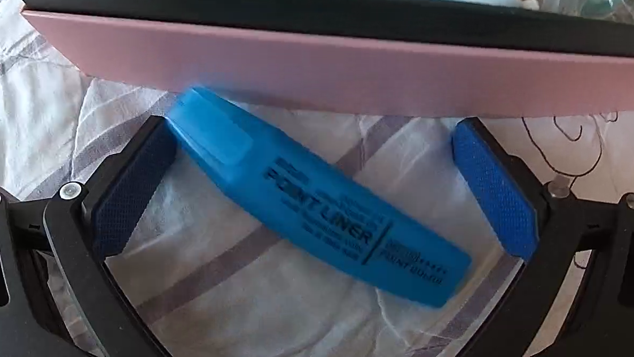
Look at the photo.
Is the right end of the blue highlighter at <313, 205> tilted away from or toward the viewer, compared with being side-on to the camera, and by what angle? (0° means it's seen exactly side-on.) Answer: Away from the viewer by 6°.
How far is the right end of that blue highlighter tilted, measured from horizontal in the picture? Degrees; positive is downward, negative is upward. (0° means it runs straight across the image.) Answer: 33
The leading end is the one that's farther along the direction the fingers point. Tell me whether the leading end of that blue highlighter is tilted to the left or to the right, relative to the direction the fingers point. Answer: To the left.
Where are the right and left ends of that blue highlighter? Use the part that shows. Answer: <462, 285> and <177, 100>
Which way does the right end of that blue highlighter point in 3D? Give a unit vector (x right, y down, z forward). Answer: [0.82, 0.57, 0.04]
